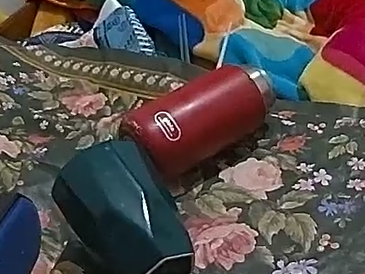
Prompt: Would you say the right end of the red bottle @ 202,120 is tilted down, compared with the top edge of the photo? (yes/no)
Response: no

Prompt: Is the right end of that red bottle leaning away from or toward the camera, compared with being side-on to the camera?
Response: away from the camera

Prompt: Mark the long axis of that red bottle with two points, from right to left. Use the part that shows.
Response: 272,82 and 132,158

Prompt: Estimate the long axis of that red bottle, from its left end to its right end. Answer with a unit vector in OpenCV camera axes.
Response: (0.79, -0.44, 0.42)

